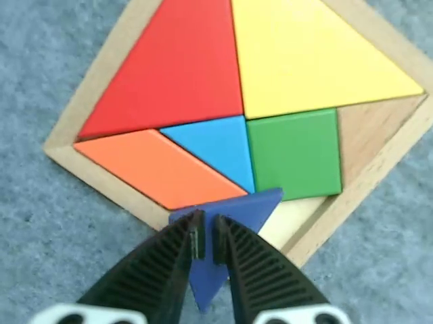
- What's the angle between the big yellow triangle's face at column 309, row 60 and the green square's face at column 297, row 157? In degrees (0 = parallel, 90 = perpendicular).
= 2°
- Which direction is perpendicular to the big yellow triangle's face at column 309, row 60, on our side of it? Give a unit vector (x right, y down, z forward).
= [-0.03, 0.21, -0.98]
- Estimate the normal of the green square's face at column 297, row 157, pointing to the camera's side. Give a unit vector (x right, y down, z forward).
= [-0.04, 0.23, -0.97]
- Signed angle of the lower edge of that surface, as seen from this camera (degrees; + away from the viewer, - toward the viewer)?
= 13
